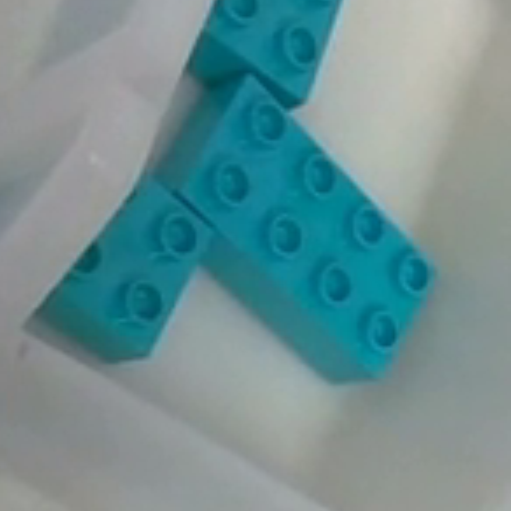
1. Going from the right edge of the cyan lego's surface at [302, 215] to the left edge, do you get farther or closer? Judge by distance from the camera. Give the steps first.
Normal (right, down, forward): [0.51, -0.12, -0.85]
Result: closer
